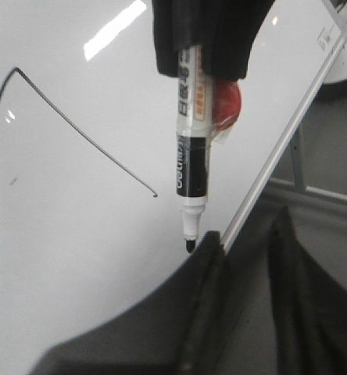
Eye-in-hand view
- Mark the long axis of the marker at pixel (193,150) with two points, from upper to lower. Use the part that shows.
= (196,46) and (190,252)
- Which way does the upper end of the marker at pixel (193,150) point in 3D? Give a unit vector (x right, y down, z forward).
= (0.00, -0.91, -0.40)
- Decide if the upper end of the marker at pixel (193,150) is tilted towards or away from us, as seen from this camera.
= towards
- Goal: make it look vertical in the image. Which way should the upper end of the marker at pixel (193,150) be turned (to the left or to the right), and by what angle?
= turn it left by 1°
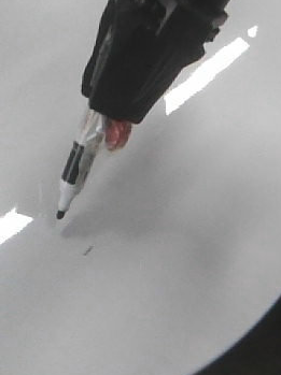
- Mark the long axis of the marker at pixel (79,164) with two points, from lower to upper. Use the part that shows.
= (58,218) and (99,111)
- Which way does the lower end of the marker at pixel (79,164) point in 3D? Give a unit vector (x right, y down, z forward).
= (-0.31, 0.75, 0.58)
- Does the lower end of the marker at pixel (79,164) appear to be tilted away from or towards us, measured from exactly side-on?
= away
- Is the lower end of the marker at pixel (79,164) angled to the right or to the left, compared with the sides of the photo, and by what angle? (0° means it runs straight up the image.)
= left by 21°
